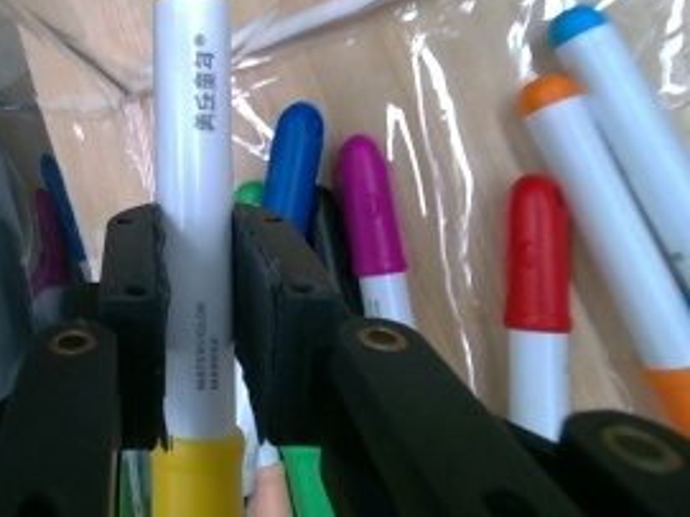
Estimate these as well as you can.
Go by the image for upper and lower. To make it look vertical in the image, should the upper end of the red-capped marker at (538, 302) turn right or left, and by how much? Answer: 0°
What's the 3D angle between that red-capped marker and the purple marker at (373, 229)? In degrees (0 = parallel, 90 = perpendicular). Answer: 12°
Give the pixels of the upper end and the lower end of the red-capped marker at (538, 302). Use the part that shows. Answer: (537, 176) and (539, 436)
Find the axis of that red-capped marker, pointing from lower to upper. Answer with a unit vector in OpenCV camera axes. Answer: (0.03, -1.00, 0.01)
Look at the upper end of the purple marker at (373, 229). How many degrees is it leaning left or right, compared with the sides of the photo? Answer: 12° left
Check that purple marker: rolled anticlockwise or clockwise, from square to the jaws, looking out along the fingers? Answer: Anticlockwise
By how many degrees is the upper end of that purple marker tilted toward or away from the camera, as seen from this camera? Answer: 7° away
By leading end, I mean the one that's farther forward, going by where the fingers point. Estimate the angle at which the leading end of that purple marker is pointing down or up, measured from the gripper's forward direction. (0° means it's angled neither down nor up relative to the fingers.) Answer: 60° up
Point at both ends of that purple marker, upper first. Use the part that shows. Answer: (354, 135) and (393, 326)
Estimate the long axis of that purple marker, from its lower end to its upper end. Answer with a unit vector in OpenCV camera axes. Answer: (-0.17, -0.98, 0.07)
